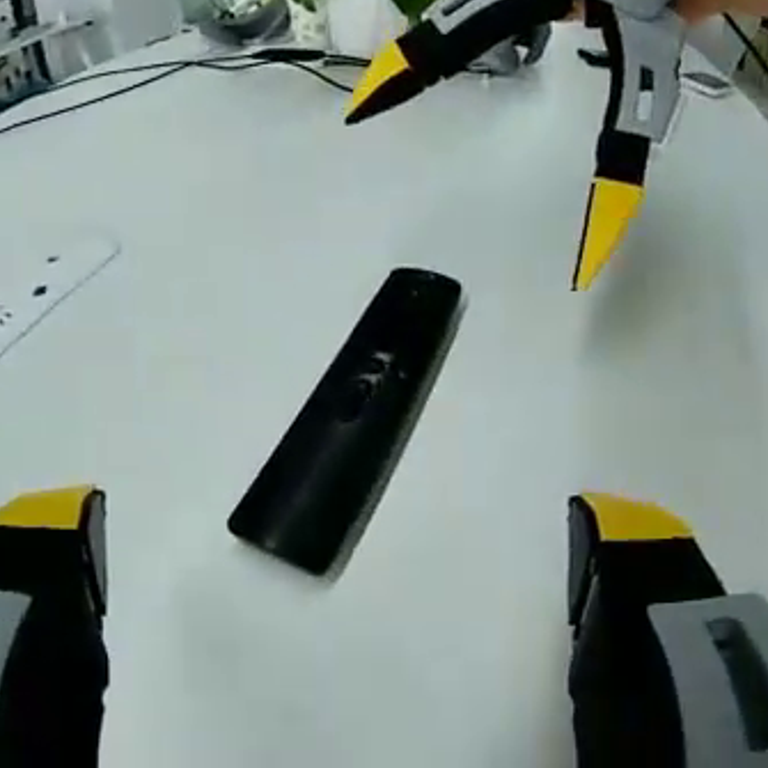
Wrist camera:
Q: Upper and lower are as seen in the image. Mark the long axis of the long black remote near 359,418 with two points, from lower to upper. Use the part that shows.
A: 274,558 and 438,272
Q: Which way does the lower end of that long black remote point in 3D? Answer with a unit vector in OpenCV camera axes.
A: (-0.39, 0.73, -0.56)
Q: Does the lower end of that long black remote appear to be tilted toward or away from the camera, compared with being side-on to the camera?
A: Toward
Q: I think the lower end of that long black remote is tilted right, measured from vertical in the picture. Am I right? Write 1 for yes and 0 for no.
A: 0
